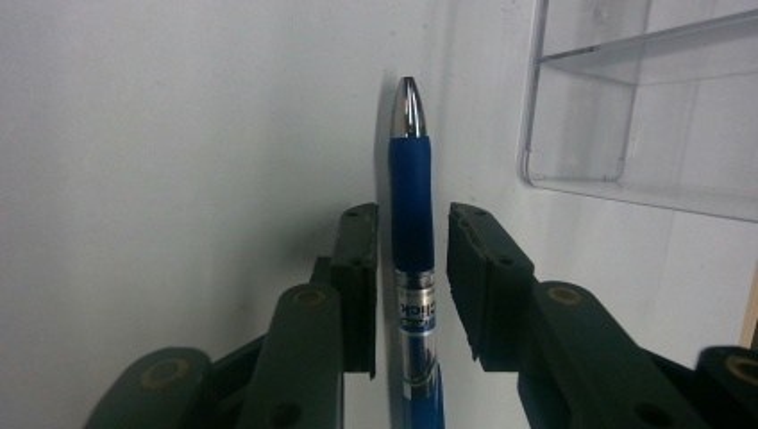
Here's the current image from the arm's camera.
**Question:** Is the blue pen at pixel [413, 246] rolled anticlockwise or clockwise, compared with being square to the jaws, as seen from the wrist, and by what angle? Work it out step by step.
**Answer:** Ends: upper [404, 77]; lower [422, 428]
Axis, lower to upper (right, down, forward): [-0.06, -0.99, -0.12]
Fingers: [-0.01, -0.31, 0.95]
Result: 4° anticlockwise.

